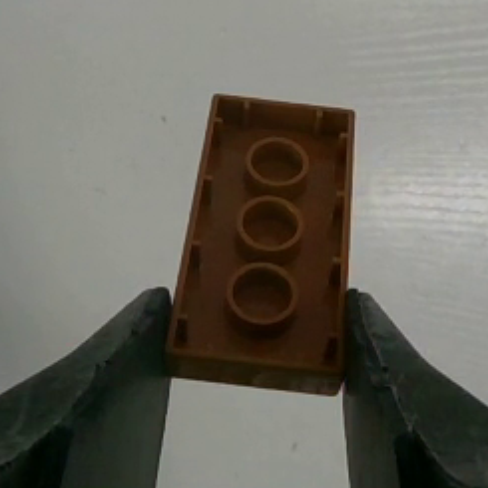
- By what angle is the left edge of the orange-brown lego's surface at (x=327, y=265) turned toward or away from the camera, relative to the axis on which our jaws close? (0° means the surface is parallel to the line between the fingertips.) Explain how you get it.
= Normal (right, down, forward): (0.01, -0.51, -0.86)
Line between the fingertips: (1.00, 0.00, -0.06)
Result: 4 degrees toward the camera
